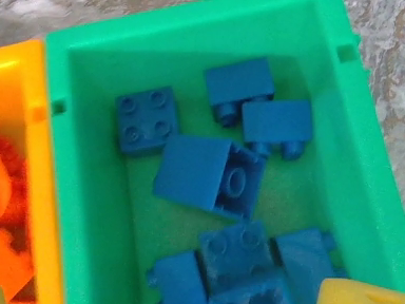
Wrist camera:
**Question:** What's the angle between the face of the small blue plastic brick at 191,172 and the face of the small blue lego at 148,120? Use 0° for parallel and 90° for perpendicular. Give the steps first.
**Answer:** Normal (right, down, forward): [-0.49, -0.34, -0.81]
Other normal: [-0.08, -0.12, -0.99]
Result: 29°

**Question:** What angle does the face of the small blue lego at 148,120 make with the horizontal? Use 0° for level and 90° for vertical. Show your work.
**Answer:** Normal (right, down, forward): [-0.08, -0.12, -0.99]
Up: [-0.08, -0.22, -0.97]
Result: 5°

